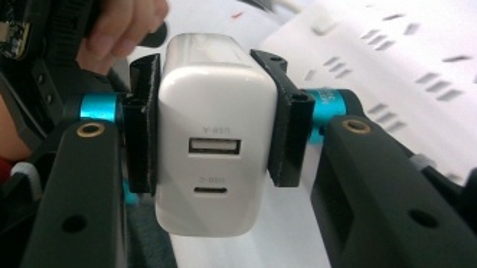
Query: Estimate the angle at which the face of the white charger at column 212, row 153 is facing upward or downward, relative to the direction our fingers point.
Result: 1° down
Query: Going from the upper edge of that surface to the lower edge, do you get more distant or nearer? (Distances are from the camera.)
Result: more distant
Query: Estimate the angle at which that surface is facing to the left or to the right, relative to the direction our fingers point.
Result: 1° left
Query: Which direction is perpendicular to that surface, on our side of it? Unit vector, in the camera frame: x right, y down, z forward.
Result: x=0.16, y=0.43, z=-0.89
